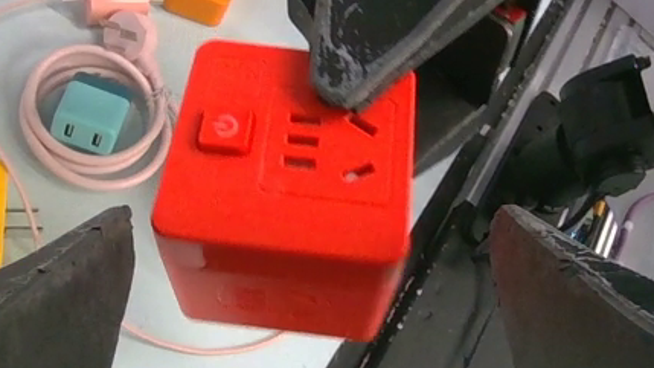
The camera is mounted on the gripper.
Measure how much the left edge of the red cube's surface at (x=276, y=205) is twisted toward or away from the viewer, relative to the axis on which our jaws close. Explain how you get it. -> Normal (right, down, forward): [0.06, -0.48, -0.88]
Line between the fingertips: [1.00, -0.01, 0.01]
Result: toward the viewer by 3 degrees
